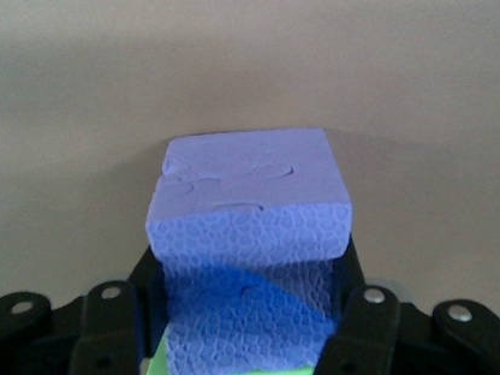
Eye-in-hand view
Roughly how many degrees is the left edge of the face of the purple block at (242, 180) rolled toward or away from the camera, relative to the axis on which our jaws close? 2° away
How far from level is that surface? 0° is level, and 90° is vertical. 90°
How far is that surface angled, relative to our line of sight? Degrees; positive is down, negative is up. -62
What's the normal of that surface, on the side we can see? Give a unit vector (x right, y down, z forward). (-0.09, -0.87, -0.48)
